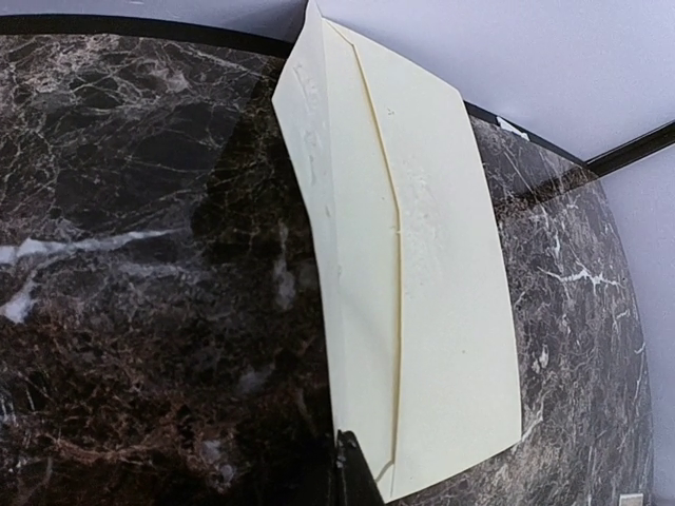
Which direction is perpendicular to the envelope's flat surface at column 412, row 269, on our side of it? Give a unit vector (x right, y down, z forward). (0.56, -0.27, -0.78)
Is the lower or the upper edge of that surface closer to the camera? The lower edge
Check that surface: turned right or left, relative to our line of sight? Right
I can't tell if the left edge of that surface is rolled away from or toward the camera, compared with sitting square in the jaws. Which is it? Toward the camera
